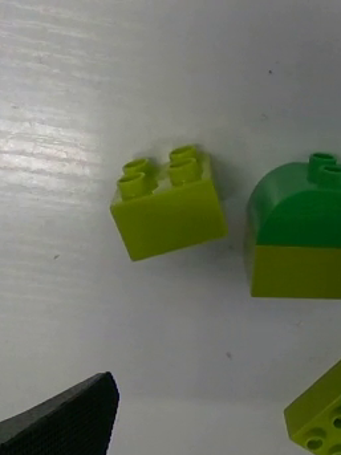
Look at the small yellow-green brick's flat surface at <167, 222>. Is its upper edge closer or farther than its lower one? Closer.
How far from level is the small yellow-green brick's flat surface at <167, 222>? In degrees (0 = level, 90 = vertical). 2°.
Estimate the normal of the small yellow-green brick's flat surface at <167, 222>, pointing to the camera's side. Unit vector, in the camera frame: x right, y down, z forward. x=-0.04, y=0.35, z=-0.94
